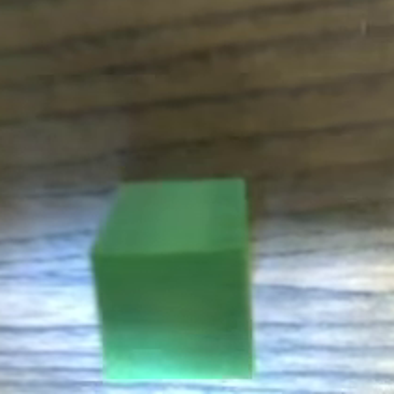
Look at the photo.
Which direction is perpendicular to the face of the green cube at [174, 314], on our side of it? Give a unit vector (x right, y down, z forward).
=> x=-0.05, y=0.41, z=-0.91
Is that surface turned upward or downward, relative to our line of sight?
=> downward
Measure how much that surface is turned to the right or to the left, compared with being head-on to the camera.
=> 6 degrees to the left
